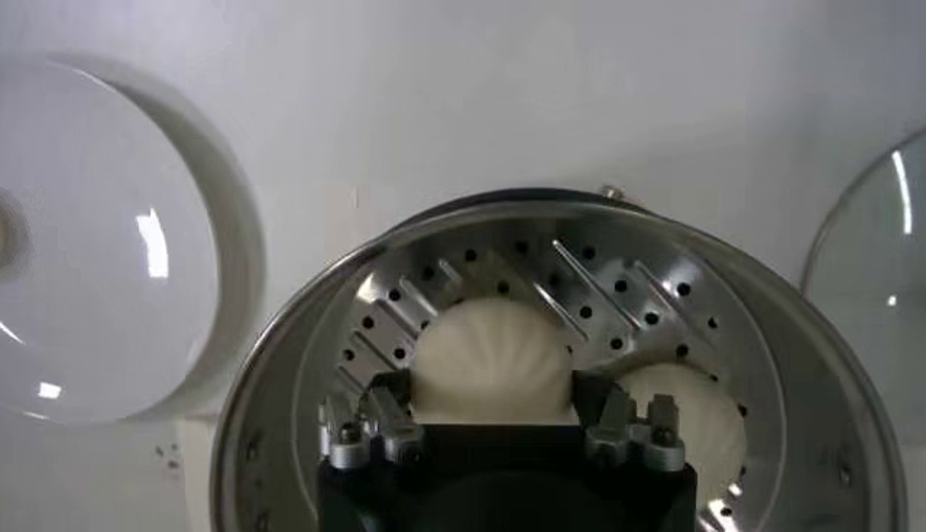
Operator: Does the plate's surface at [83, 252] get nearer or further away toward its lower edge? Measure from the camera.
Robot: Further away
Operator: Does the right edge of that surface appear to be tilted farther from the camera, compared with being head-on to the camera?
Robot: Nope
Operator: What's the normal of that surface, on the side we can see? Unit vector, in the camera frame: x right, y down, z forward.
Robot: [-0.12, 0.20, -0.97]
